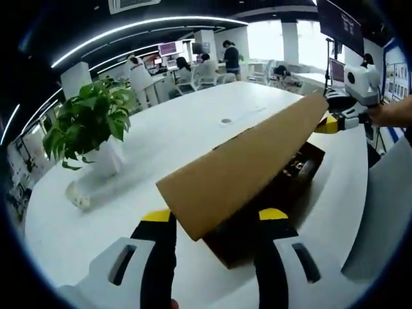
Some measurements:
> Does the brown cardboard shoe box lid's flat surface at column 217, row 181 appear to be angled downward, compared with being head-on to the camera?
no
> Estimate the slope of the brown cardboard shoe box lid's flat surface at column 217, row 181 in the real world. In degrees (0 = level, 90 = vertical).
12°
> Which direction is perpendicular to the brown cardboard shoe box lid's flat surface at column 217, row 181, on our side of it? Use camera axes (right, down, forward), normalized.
x=-0.10, y=-0.60, z=-0.80
